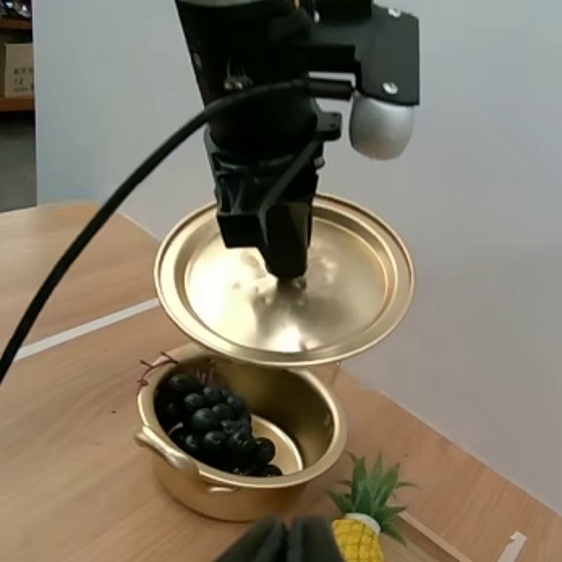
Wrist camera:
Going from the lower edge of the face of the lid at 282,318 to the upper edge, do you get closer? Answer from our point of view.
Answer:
nope
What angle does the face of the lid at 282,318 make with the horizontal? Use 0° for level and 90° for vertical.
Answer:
21 deg
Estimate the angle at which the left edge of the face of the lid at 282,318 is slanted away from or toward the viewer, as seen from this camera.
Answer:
6 deg toward the viewer
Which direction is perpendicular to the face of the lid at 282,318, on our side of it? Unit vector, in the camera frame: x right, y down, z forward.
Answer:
x=0.09, y=-0.64, z=-0.76
